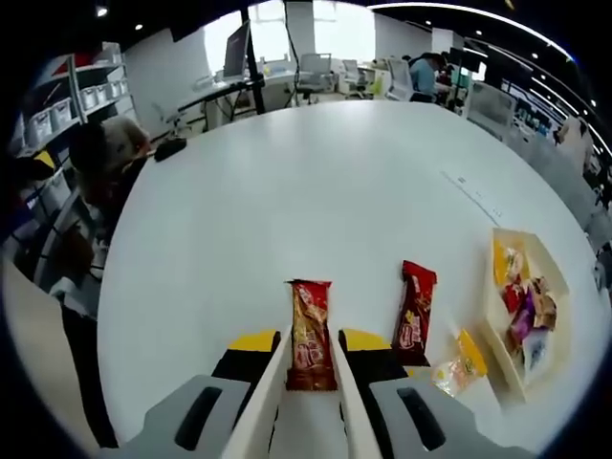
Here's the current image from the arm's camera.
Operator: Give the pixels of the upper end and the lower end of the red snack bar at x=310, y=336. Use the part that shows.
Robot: x=308, y=280 and x=311, y=390
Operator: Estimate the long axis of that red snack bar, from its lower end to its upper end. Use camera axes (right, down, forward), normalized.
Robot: [-0.01, -0.70, 0.71]
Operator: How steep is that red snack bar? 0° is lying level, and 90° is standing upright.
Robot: 4 degrees
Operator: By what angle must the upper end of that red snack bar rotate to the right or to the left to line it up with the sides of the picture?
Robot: Turn it right by 2 degrees
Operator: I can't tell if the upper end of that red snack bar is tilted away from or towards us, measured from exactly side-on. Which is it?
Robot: Away
